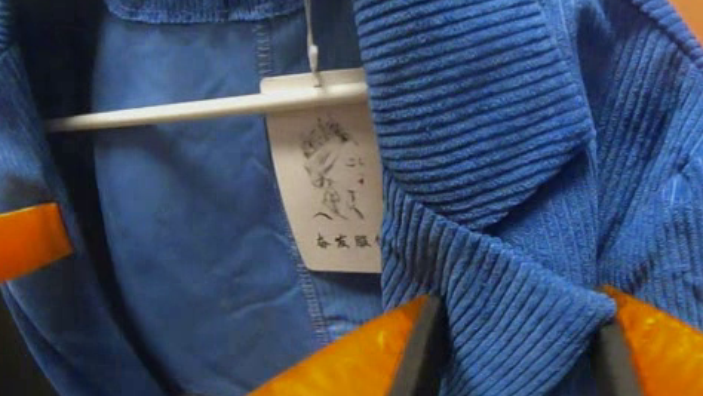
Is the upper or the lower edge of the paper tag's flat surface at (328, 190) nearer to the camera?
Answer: the upper edge
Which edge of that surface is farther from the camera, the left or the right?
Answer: the left edge
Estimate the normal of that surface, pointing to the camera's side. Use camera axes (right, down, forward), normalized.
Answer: (-0.40, 0.39, -0.83)
